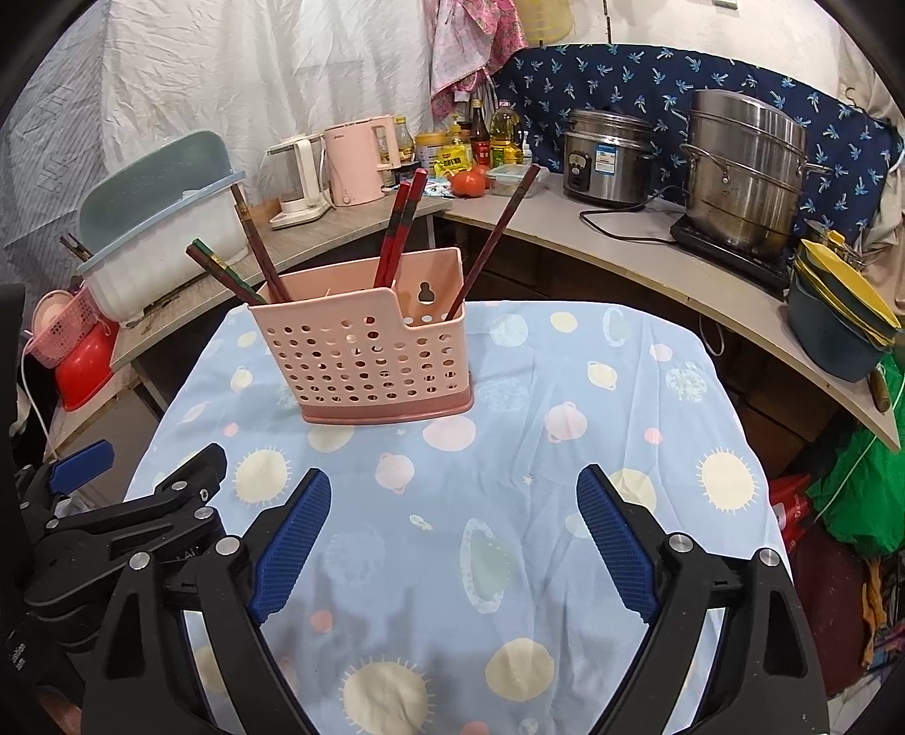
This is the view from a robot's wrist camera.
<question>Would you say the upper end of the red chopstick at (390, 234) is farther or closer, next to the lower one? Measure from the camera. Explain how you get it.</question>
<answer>Ends: upper (405, 181); lower (377, 288)
Axis, lower to upper (right, down, forward): [0.31, -0.72, -0.62]
Result: Closer</answer>
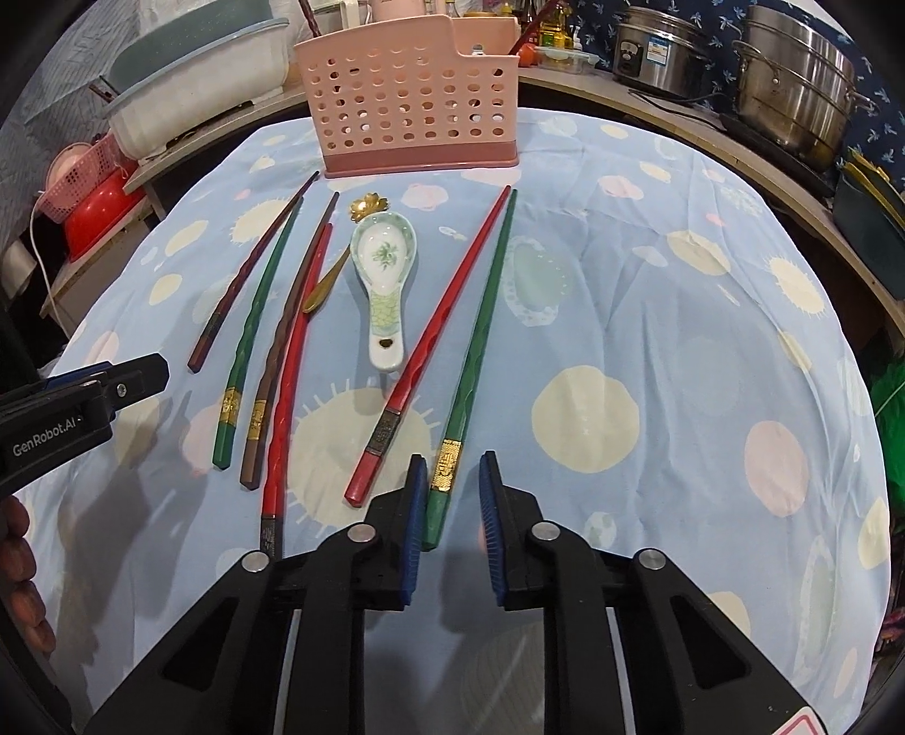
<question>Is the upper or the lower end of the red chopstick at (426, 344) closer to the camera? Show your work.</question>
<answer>Ends: lower (351, 505); upper (509, 186)
Axis, upper to lower (right, down, forward): [-0.33, 0.78, -0.53]
Result: Lower</answer>
